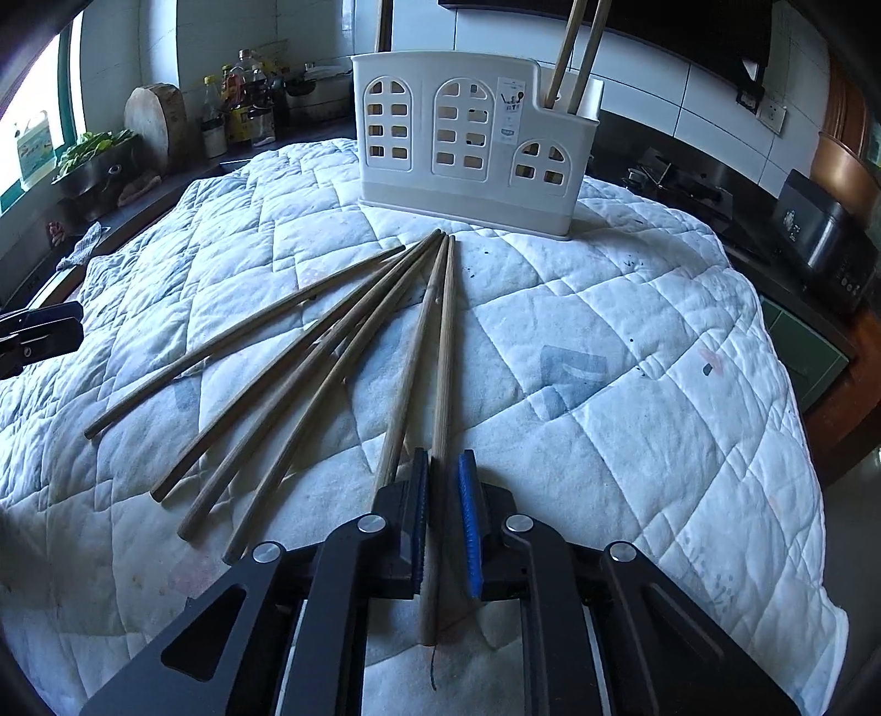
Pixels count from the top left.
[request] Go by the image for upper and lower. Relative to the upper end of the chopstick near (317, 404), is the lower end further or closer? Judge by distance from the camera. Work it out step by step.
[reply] Ends: lower (226, 562); upper (426, 253)
Axis, upper to lower (right, down, forward): x=-0.34, y=0.70, z=-0.63
Result: Closer.
